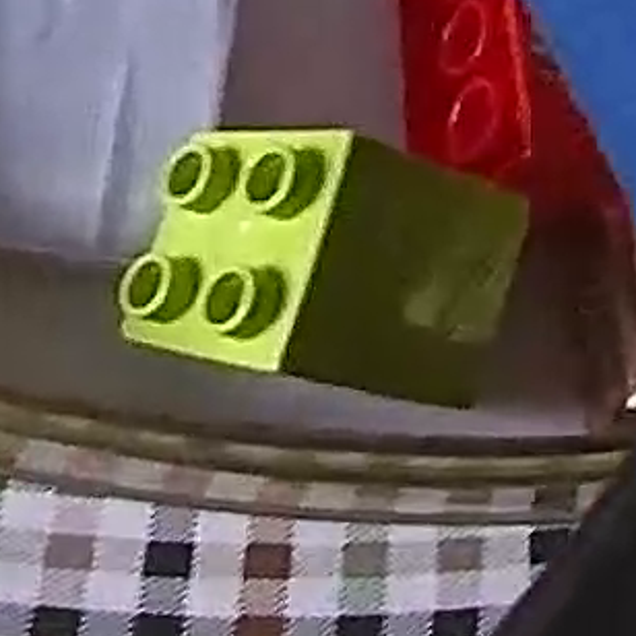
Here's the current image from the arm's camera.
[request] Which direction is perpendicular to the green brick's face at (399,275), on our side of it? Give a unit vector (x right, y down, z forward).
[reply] [0.66, 0.26, -0.71]
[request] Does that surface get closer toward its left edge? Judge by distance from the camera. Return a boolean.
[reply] true
